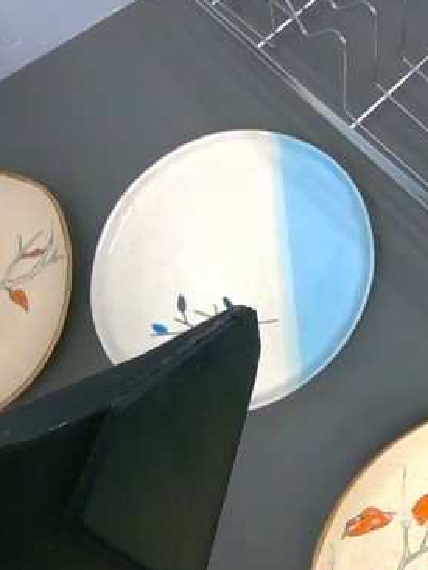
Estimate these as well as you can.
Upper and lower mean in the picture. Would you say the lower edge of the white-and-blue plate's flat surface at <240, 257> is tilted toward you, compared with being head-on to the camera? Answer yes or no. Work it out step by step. Normal (right, down, forward): x=-0.40, y=-0.24, z=-0.88
Result: yes
